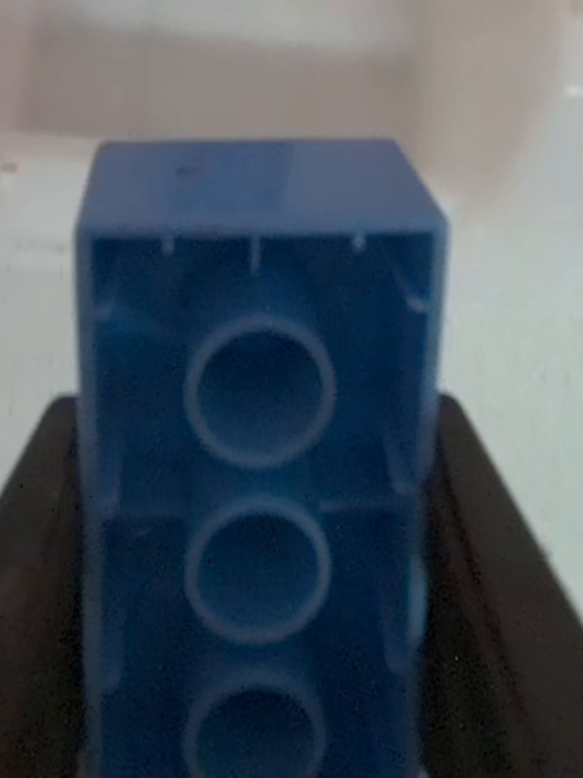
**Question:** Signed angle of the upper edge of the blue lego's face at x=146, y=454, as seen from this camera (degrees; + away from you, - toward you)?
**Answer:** -32

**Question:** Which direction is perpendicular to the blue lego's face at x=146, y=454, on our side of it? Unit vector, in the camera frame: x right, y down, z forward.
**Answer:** x=0.12, y=0.48, z=-0.87

